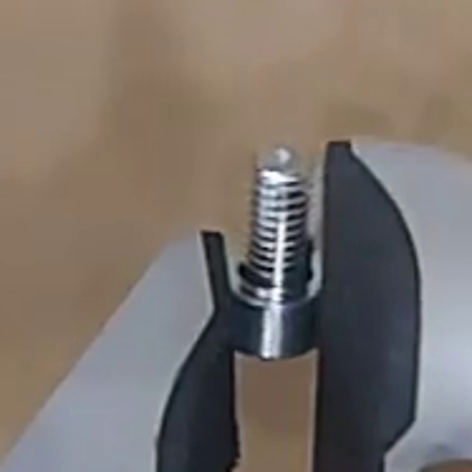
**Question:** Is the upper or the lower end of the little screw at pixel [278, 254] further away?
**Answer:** Upper

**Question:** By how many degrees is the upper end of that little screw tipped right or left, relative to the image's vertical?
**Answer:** Right by 4°

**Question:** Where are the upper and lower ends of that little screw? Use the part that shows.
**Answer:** [285, 147] and [271, 362]

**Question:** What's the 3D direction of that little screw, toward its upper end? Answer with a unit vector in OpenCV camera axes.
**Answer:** x=0.07, y=-0.85, z=0.51

